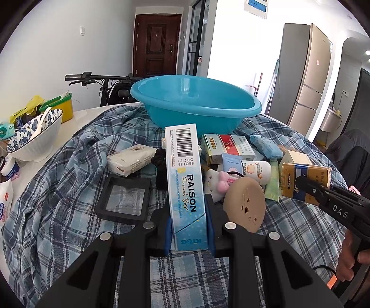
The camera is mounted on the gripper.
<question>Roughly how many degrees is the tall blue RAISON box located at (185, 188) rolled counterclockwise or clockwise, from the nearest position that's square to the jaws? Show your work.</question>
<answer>Ends: upper (179, 124); lower (190, 251)
Axis, lower to upper (right, down, forward): x=-0.08, y=-0.97, z=0.23
Fingers: x=0.02, y=-0.22, z=0.97
Result: 6 deg counterclockwise.</answer>
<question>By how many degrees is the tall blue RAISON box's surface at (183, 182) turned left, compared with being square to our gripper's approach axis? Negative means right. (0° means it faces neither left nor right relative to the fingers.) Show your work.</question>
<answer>Normal (right, down, forward): x=-0.05, y=-0.24, z=-0.97
Fingers: x=0.02, y=-0.22, z=0.97
Result: 2</answer>
